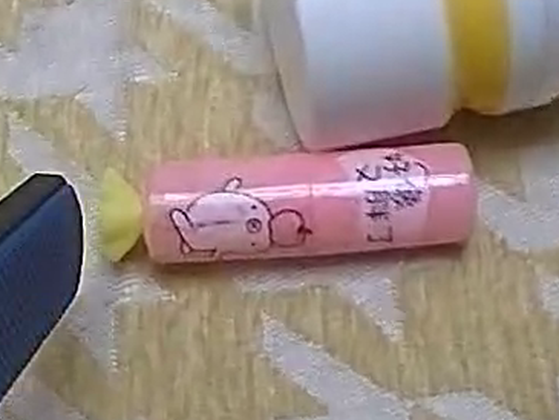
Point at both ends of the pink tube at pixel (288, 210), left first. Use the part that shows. (98, 218) and (478, 196)
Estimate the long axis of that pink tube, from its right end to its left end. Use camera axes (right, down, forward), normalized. [-1.00, 0.06, 0.05]
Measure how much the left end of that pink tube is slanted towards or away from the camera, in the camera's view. 3° away.
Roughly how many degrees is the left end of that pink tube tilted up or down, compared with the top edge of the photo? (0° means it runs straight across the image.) 3° down.
